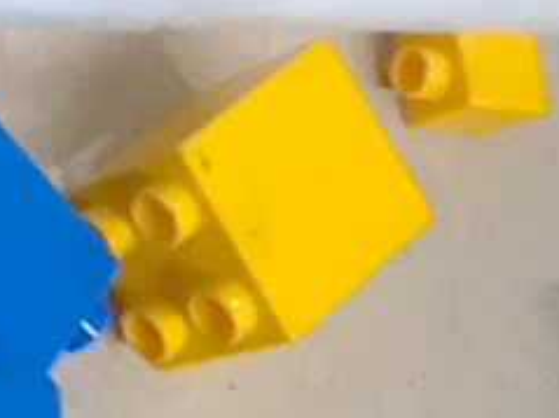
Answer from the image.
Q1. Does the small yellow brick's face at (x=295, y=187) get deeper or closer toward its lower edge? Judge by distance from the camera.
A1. Closer.

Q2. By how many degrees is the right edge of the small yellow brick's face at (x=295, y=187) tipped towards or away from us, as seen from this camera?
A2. 42 deg away.

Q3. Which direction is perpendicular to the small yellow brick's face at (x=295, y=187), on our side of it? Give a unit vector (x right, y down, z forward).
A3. [0.65, -0.22, -0.73]

